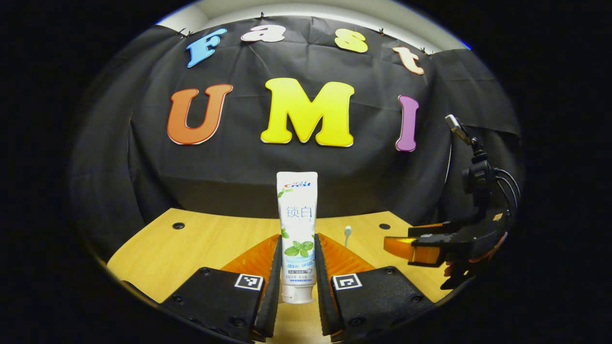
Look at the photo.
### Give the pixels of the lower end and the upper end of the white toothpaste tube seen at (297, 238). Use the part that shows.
(299, 303) and (296, 171)

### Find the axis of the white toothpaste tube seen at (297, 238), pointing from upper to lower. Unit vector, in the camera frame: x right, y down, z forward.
(0.03, 0.92, -0.39)

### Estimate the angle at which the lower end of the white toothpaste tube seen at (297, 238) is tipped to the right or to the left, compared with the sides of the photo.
1° right

